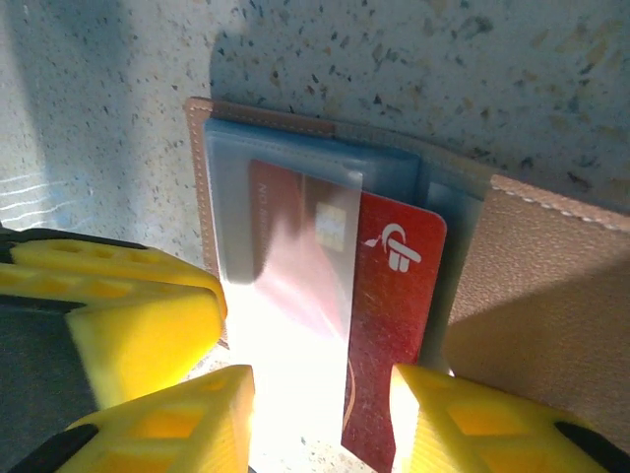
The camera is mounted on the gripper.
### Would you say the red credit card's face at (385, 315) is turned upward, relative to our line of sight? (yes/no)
no

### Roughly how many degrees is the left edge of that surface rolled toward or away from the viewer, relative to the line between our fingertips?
40 degrees away

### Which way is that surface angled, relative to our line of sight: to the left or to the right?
left

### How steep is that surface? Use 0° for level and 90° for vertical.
2 degrees

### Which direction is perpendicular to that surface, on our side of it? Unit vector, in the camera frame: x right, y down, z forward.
(-0.64, 0.31, -0.70)

